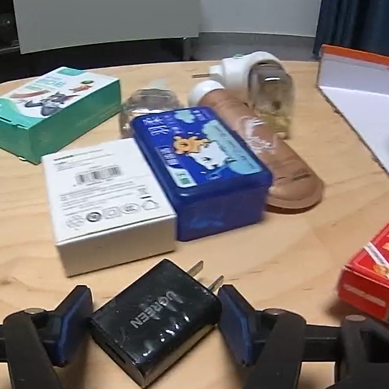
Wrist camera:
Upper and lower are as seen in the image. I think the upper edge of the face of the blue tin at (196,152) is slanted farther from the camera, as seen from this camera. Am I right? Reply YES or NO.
YES
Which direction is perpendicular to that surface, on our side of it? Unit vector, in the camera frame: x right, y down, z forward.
(0.05, -0.76, -0.65)
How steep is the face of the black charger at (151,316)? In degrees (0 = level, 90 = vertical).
6°.
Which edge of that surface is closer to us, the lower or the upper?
Lower.
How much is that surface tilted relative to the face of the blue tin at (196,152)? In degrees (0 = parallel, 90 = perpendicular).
6°.
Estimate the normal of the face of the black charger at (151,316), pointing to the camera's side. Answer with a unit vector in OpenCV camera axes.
(0.12, -0.70, -0.70)
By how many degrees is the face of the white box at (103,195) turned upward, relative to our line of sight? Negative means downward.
50
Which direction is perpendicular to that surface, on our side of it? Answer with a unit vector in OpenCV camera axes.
(0.05, -0.76, -0.65)
